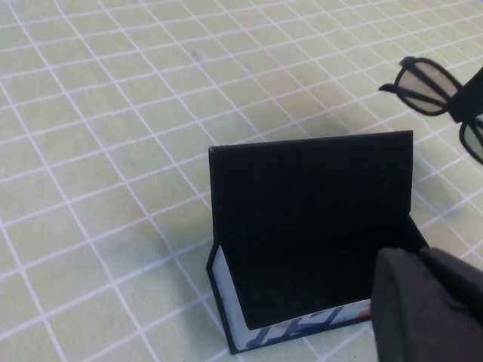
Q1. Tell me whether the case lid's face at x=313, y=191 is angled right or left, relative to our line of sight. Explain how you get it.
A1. Normal (right, down, forward): x=0.34, y=0.18, z=-0.92
Result: right

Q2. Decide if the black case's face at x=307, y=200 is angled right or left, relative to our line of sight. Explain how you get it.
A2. Normal (right, down, forward): x=0.33, y=0.17, z=-0.93
Result: right

